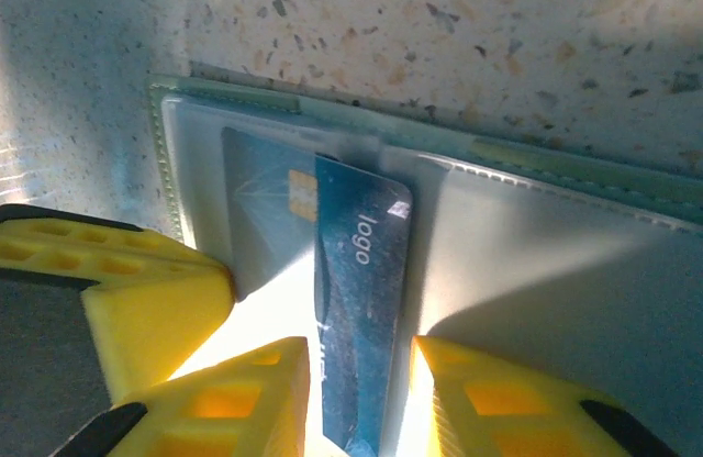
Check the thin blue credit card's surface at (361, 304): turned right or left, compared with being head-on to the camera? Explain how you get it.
Normal (right, down, forward): [-0.53, 0.42, -0.74]
Result: left
